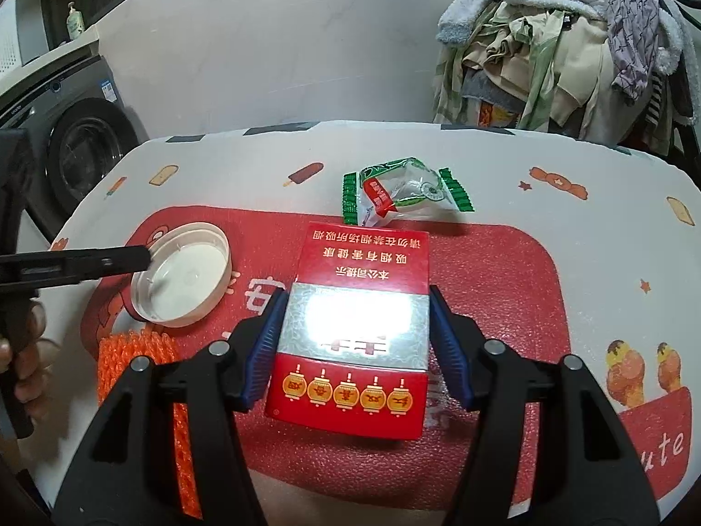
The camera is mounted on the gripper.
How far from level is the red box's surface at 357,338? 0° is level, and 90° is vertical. 9 degrees.
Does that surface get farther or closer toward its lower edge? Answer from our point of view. Closer.
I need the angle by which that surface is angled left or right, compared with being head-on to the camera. Left by 3 degrees.
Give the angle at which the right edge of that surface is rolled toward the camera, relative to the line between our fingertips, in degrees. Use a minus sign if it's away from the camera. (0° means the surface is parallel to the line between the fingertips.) 3
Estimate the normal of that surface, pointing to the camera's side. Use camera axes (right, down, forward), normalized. [-0.07, -0.50, -0.87]
